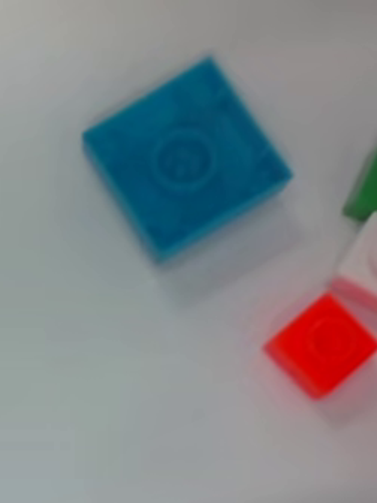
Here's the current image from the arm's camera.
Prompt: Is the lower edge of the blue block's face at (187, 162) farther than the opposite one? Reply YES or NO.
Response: NO

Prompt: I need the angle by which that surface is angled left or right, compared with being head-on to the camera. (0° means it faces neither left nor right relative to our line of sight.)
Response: Right by 5 deg

